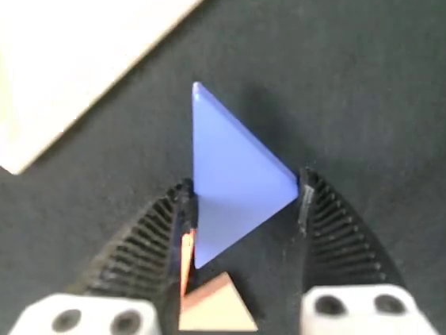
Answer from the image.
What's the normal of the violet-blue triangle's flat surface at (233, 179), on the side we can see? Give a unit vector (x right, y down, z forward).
x=-0.04, y=0.47, z=-0.88
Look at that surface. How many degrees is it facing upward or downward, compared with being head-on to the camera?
30 deg downward
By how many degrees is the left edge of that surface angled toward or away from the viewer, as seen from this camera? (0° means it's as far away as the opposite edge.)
1 deg away from the viewer
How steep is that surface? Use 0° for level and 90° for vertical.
2 deg
